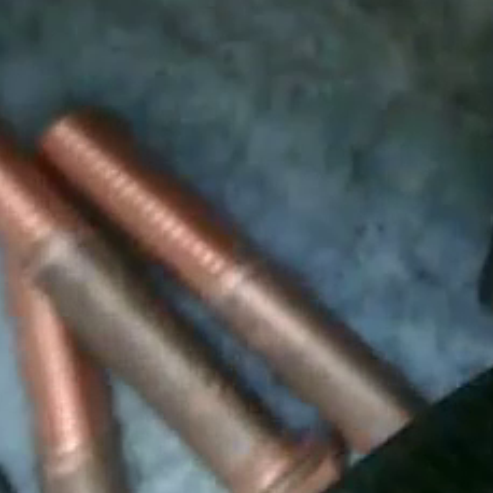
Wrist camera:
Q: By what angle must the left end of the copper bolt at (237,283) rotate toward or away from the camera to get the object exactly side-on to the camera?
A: Turn it toward the camera by 7°
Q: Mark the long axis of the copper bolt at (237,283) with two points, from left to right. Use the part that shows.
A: (59,120) and (398,431)
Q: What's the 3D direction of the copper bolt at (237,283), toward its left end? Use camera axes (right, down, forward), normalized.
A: x=-0.70, y=-0.70, z=0.14
